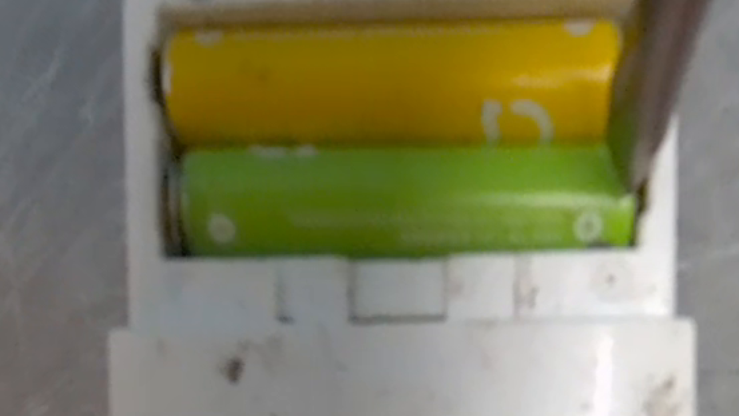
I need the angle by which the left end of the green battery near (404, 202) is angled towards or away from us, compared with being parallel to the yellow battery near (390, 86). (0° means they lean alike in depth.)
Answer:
1 degree towards
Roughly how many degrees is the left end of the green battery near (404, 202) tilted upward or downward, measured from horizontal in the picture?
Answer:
0 degrees
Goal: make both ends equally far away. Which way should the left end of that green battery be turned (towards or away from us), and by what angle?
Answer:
turn it 4 degrees towards us
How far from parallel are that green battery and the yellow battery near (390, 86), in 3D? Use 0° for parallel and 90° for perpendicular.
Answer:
1 degree
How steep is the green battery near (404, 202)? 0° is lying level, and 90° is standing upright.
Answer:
20 degrees
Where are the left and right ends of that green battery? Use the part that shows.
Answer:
(171, 201) and (636, 202)
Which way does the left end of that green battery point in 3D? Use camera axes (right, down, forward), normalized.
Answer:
[-0.99, 0.01, 0.11]
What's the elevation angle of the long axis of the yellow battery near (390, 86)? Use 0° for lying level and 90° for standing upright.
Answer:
19 degrees
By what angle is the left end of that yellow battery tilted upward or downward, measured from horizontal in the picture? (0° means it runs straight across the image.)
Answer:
1 degree down
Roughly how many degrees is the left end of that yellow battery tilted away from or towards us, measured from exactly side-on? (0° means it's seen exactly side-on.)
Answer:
6 degrees away
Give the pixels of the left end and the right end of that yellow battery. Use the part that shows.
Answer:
(161, 91) and (617, 81)
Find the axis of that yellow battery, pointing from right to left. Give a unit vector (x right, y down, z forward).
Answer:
[-0.99, 0.02, 0.13]
